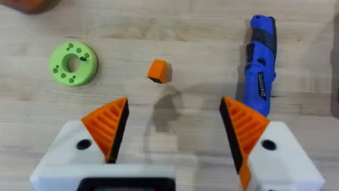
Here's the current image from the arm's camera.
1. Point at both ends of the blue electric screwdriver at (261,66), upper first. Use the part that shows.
(266,14) and (255,114)
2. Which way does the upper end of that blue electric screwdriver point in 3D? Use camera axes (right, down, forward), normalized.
(0.15, -0.98, 0.09)
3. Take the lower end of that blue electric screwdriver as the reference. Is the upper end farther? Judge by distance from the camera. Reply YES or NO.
YES
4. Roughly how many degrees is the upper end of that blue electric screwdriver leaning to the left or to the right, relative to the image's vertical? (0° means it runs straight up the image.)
Right by 6°.
